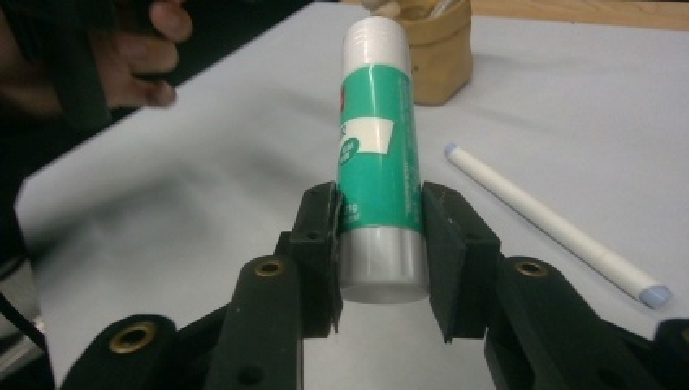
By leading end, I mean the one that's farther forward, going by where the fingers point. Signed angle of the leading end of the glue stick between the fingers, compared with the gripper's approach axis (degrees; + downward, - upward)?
-44
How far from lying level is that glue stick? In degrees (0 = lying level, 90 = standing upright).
15°
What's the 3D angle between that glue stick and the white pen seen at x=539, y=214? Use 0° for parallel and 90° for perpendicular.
36°
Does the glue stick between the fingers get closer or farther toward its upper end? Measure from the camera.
Farther
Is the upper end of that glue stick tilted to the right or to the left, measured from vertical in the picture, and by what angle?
3° left
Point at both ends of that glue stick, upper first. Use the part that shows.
x=372, y=16 and x=384, y=303
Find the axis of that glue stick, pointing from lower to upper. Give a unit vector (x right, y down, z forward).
x=0.01, y=-0.89, z=0.46
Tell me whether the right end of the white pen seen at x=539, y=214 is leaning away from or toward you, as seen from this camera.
Toward
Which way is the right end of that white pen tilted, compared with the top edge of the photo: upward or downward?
Down
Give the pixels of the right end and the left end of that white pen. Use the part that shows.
x=663, y=302 and x=445, y=147
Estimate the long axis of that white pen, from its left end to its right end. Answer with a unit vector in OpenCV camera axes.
x=0.45, y=0.55, z=-0.70
